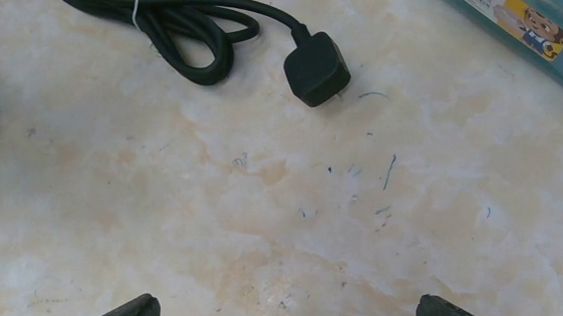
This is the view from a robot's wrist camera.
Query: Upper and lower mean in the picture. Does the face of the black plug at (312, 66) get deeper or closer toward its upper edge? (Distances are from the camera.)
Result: Deeper
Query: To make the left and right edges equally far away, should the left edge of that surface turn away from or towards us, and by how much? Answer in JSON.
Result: {"turn": "towards", "degrees": 34}
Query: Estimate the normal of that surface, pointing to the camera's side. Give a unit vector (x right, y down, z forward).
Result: (-0.57, -0.26, -0.78)
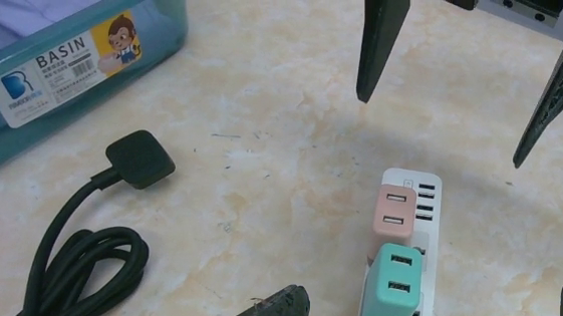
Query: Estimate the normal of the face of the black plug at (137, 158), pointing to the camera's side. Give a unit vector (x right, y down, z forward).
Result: (0.00, -0.37, -0.93)
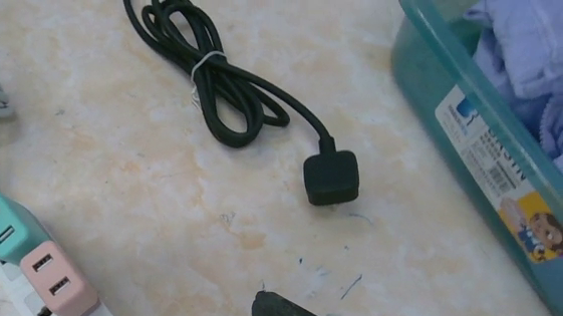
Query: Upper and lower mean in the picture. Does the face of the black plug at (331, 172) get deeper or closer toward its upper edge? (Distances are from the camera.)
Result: Deeper
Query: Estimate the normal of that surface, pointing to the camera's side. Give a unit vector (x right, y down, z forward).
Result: (-0.18, -0.59, -0.79)
